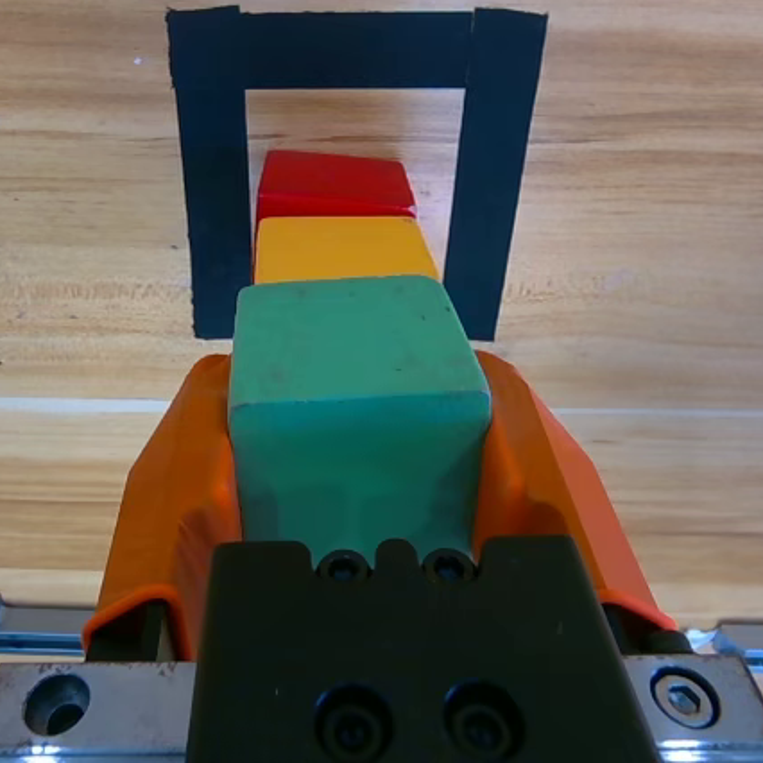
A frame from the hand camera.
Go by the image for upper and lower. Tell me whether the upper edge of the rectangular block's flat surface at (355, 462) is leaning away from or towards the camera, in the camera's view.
Towards
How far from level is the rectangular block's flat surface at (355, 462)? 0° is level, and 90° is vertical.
4 degrees
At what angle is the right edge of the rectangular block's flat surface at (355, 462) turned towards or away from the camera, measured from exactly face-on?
6 degrees away
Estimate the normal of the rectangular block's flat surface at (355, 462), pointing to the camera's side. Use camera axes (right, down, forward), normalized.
x=0.12, y=0.54, z=-0.83
